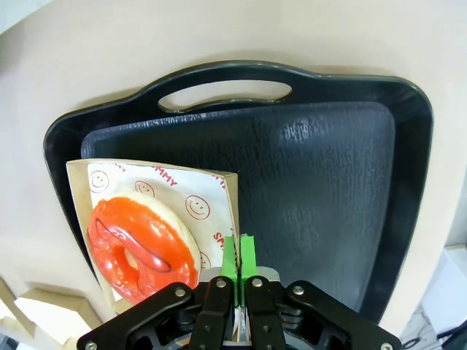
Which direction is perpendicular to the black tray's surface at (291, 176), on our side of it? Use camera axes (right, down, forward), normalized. [-0.04, 0.39, -0.92]
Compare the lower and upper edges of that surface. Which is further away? Lower.
